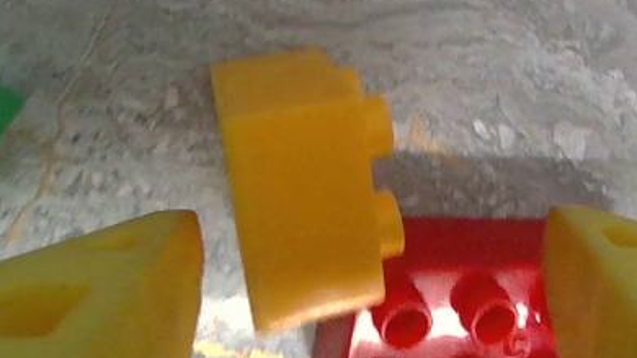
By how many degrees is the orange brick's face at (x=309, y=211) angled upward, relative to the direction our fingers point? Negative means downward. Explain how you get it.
Normal (right, down, forward): (0.19, 0.35, -0.92)
Fingers: (0.07, -0.65, 0.75)
Result: 20
